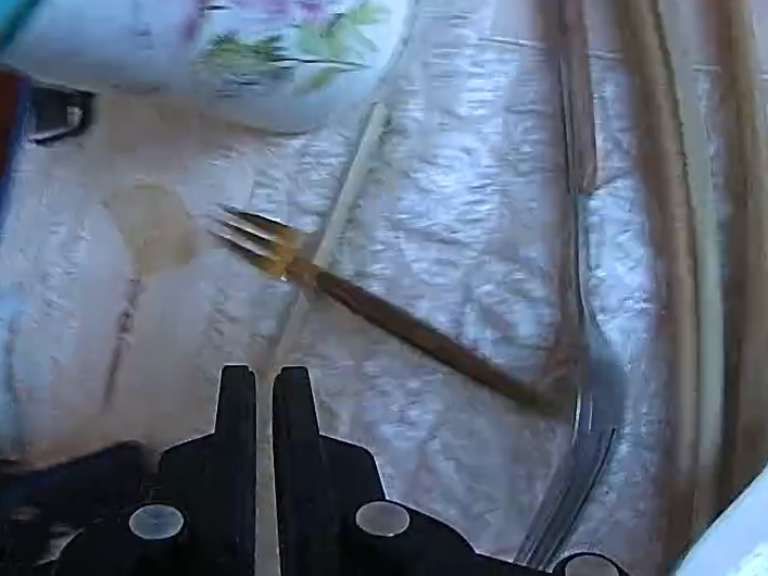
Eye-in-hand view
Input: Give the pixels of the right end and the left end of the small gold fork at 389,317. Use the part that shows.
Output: 561,417 and 216,217
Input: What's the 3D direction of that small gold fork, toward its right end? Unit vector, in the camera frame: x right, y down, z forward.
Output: (0.70, 0.38, -0.60)
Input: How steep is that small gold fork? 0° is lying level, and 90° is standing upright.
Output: 0°
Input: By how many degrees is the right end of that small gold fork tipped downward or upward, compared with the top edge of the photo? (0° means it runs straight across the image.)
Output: 30° downward
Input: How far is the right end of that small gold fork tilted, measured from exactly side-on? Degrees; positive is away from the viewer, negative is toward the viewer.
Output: -39
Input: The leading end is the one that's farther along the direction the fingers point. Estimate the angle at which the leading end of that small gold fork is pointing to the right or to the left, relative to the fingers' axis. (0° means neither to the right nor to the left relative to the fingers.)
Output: 35° to the left
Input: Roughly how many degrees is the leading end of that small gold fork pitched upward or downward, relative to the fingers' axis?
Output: 7° upward
